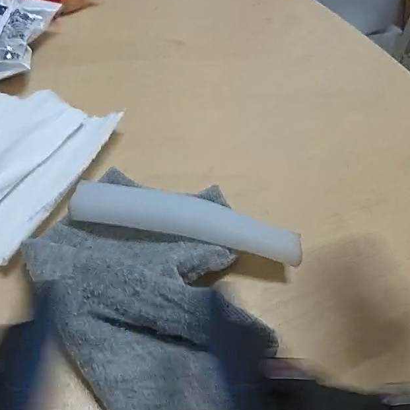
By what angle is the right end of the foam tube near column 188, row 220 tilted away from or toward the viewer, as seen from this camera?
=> 3 deg away.
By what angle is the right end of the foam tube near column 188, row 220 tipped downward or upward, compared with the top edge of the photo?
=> 13 deg down.
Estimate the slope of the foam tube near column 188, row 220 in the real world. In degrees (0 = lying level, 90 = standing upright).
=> 1 deg.
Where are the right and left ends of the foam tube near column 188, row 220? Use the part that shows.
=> column 304, row 247 and column 72, row 192
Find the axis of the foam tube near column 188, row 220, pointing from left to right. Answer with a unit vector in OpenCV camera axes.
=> [0.97, 0.23, 0.09]
